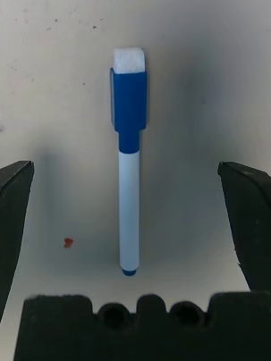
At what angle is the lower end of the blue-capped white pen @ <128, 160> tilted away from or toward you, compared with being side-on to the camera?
Away from me by 35 deg.
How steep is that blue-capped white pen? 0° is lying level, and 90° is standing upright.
2 deg.
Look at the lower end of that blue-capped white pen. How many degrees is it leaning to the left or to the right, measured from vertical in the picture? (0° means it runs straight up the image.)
To the right by 1 deg.
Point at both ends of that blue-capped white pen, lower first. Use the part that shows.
<129, 275> and <127, 48>
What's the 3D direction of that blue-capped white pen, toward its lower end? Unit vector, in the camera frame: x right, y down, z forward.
(-0.01, 0.82, 0.57)
